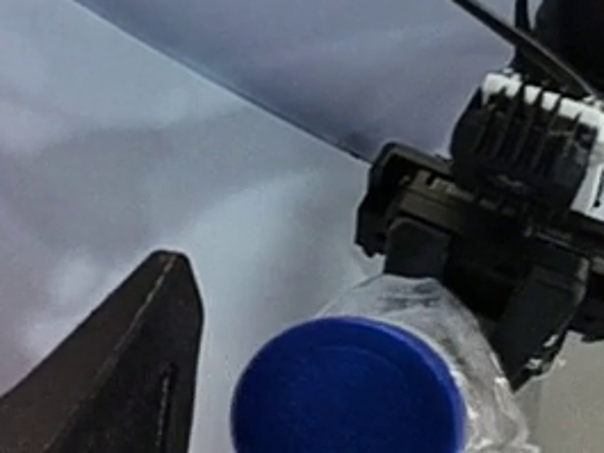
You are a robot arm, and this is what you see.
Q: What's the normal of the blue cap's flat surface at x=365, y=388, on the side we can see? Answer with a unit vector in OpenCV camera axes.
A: x=-0.19, y=0.02, z=-0.98
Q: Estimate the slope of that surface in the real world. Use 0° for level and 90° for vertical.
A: 54°
